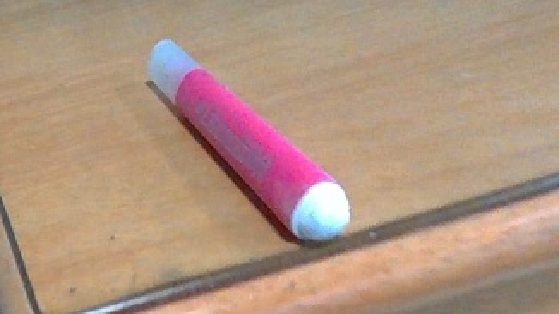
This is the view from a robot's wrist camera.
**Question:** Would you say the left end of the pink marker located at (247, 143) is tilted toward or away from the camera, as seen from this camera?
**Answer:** Away

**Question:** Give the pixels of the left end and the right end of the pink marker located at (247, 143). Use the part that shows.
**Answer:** (151, 50) and (341, 235)

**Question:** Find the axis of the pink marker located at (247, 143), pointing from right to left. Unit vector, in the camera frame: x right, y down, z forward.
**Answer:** (-0.44, -0.40, 0.80)

